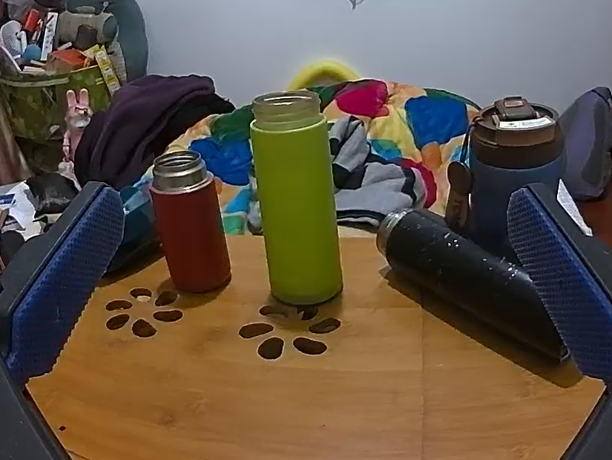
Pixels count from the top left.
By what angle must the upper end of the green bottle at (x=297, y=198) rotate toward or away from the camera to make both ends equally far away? turn it away from the camera by 25 degrees
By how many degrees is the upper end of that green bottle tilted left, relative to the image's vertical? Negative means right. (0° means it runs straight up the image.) 8
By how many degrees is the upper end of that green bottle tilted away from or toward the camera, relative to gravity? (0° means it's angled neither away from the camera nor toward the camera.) away by 2 degrees
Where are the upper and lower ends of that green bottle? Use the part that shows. (x=284, y=91) and (x=312, y=304)
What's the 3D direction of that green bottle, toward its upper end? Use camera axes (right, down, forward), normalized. (-0.11, -0.88, -0.46)
